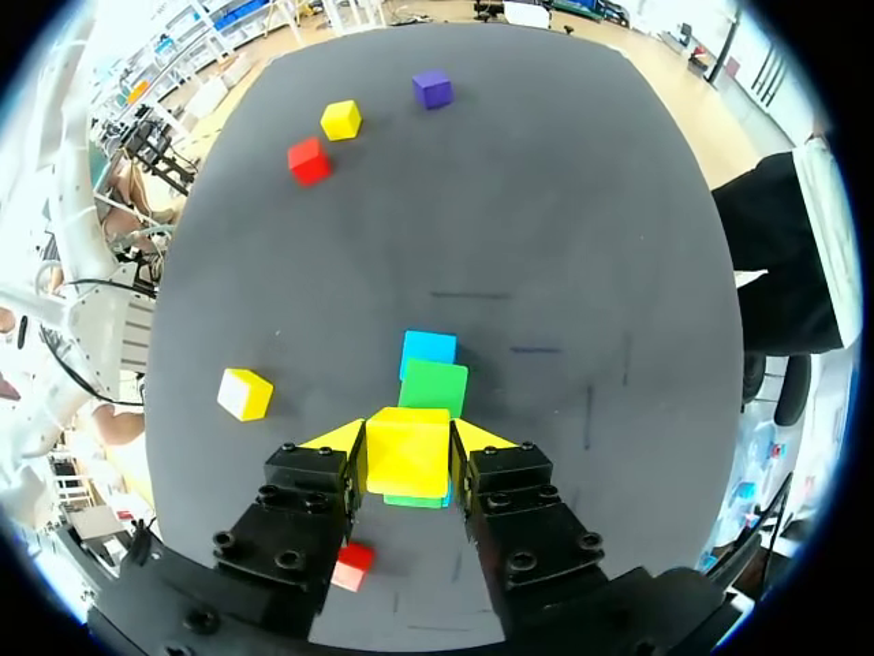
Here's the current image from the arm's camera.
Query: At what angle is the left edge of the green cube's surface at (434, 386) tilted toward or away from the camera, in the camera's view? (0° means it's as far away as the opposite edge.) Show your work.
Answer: Normal (right, down, forward): x=-0.05, y=-0.17, z=-0.98
Result: 3° away
